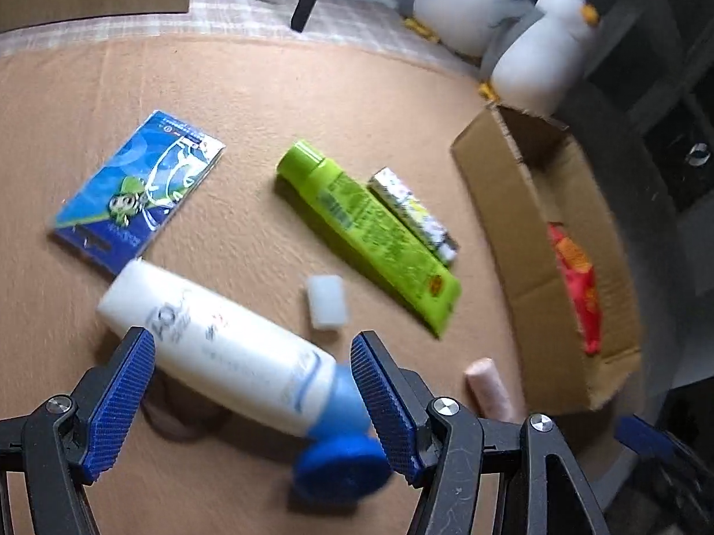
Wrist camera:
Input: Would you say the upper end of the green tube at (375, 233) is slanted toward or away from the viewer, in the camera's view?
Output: toward
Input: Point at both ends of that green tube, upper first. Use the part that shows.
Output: (288, 150) and (456, 320)
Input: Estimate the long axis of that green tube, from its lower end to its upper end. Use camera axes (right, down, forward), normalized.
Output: x=-0.70, y=-0.68, z=-0.24
